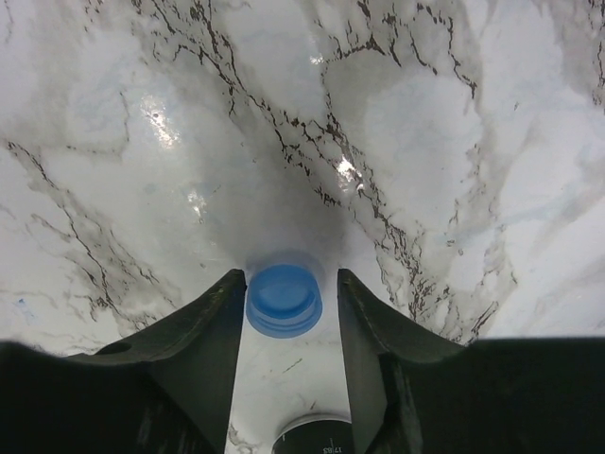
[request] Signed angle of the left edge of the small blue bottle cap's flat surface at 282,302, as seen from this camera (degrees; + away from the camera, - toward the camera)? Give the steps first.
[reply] Normal (right, down, forward): x=0.08, y=0.45, z=-0.89
Result: -3
